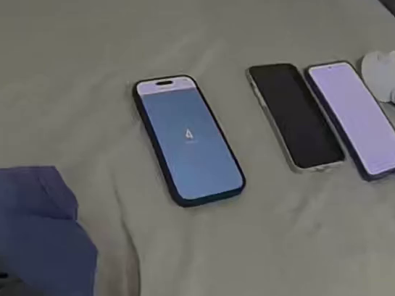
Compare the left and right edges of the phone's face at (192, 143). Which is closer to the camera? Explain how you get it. Normal (right, down, forward): x=0.29, y=-0.60, z=-0.75
Result: The left edge
